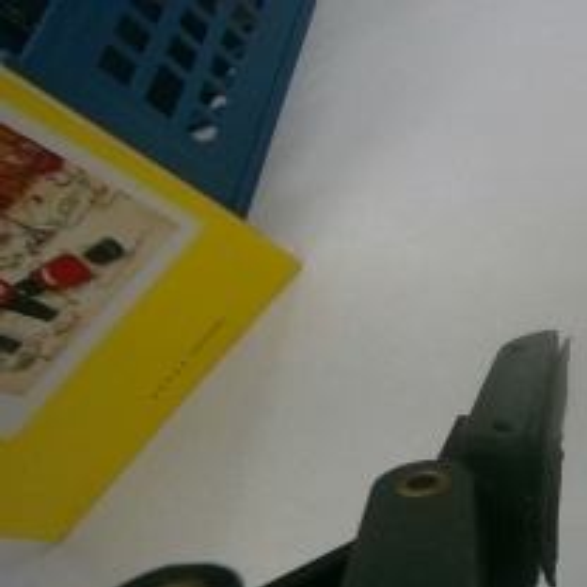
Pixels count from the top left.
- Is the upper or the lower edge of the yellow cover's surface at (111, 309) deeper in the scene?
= Lower.
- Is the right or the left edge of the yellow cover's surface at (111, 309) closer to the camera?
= Left.
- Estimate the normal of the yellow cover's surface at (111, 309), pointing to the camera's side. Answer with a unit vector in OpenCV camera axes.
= x=0.35, y=0.48, z=-0.80
